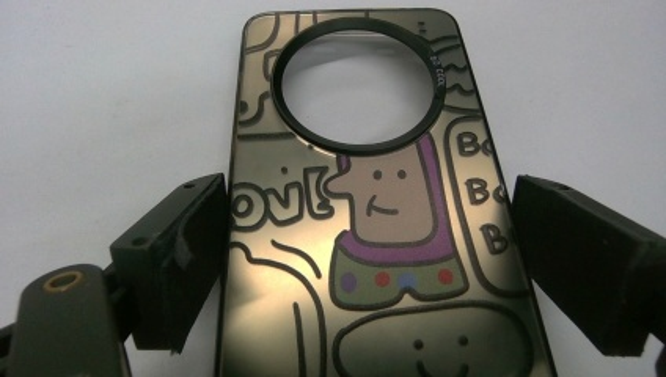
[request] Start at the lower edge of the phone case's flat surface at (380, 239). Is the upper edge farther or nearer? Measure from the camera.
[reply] Farther.
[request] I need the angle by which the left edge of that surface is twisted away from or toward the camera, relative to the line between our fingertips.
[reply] 0°.
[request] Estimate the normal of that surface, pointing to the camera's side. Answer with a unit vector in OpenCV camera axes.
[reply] x=0.00, y=-0.40, z=-0.91
